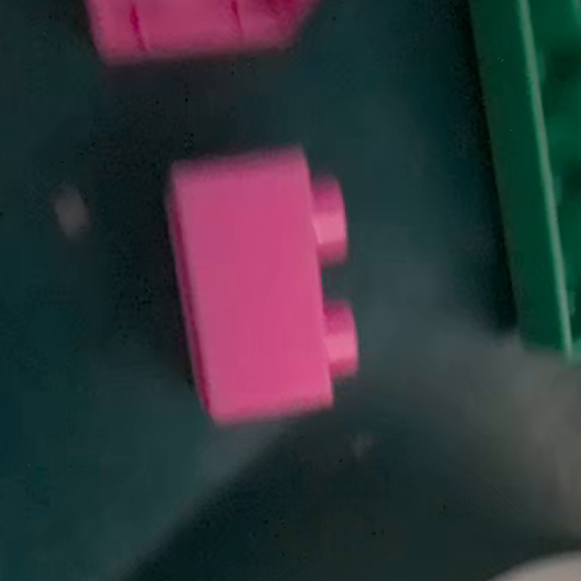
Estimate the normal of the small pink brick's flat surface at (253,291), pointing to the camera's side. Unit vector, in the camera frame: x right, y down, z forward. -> [0.13, 0.04, -0.99]
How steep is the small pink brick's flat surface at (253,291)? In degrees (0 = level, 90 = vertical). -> 1 degree
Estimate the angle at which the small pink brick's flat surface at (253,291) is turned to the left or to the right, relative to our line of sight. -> to the right by 5 degrees
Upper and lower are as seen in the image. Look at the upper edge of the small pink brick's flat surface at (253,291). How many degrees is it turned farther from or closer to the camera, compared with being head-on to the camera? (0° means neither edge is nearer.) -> closer to the camera by 2 degrees
